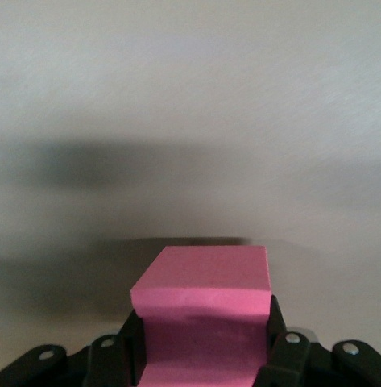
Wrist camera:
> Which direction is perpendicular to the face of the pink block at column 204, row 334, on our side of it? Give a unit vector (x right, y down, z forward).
(-0.20, 0.20, -0.96)
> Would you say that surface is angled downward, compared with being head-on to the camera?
Yes
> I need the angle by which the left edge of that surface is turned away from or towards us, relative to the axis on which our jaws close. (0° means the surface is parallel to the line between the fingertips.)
Away by 5 degrees
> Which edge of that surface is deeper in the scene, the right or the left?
Left
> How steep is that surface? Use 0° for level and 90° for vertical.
2 degrees
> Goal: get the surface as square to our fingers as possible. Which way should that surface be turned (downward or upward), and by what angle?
Turn it up by 5 degrees
